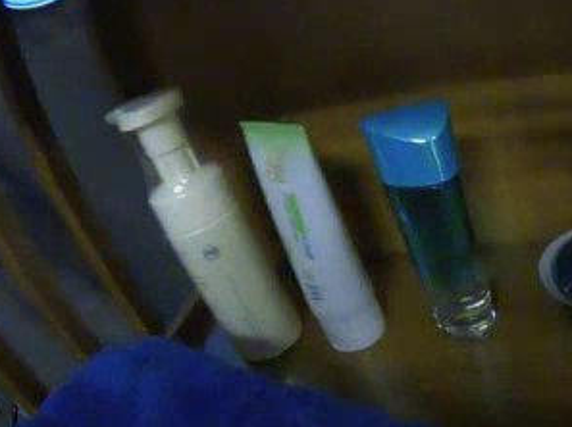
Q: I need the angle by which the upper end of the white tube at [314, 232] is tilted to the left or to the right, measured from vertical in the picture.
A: Left by 23 deg.
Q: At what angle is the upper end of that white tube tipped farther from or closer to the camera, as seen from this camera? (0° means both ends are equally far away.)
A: Closer by 23 deg.
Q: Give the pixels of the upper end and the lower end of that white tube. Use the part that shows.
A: [268, 114] and [367, 348]
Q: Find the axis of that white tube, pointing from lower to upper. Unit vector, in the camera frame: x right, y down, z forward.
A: (-0.36, -0.87, -0.33)
